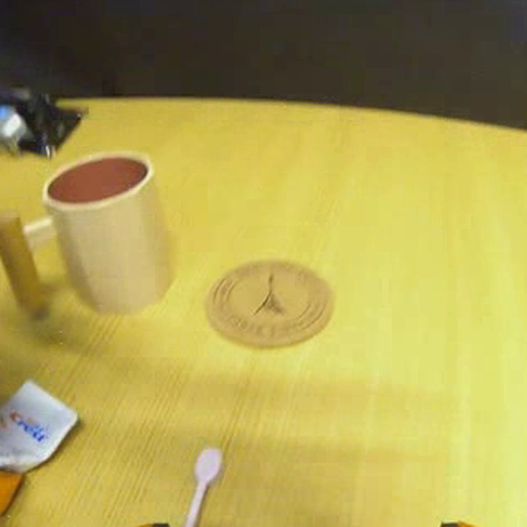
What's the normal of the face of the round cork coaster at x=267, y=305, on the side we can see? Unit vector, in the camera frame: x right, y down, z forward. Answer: x=-0.05, y=-0.76, z=-0.65
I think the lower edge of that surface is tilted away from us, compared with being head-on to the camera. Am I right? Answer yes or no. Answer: No
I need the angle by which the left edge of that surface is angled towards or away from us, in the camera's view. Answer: 3 degrees away
